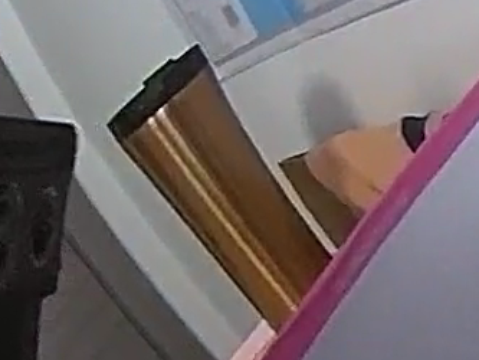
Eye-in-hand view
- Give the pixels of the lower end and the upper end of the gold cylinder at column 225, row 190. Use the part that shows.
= column 305, row 302 and column 154, row 73
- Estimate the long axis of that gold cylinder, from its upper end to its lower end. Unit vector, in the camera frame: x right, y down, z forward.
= x=0.58, y=0.78, z=0.25
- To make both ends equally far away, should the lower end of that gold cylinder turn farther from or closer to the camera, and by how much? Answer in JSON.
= {"turn": "closer", "degrees": 15}
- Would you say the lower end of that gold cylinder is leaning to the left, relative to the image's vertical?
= no
